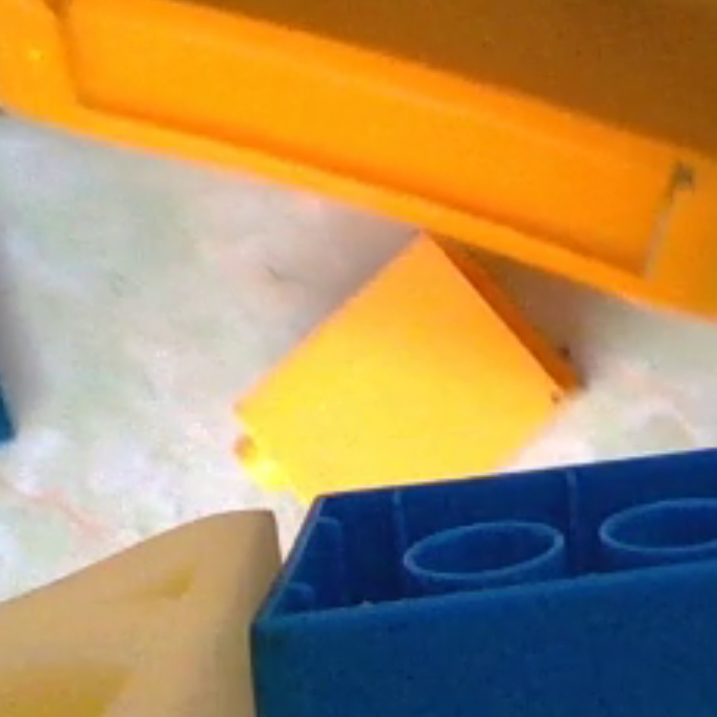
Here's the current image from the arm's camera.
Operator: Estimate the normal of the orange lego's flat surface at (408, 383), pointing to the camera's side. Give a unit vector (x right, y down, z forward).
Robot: [-0.27, 0.01, -0.96]
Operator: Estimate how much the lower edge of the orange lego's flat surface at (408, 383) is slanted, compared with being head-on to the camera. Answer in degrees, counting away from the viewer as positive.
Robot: 2
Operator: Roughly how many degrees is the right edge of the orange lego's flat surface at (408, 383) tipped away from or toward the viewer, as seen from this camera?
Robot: Toward by 13°
